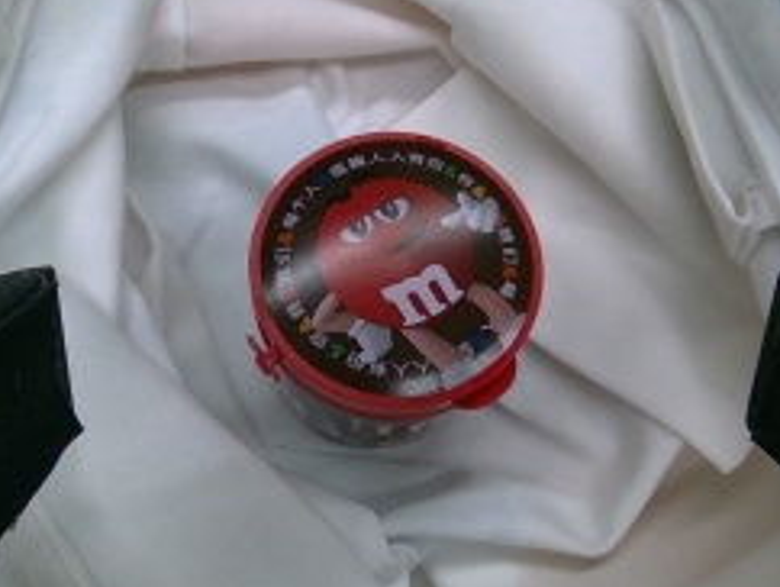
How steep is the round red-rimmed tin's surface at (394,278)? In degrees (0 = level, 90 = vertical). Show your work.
Normal (right, down, forward): [0.05, -0.33, -0.94]
Up: [0.08, -0.40, -0.91]
Result: 5 degrees.

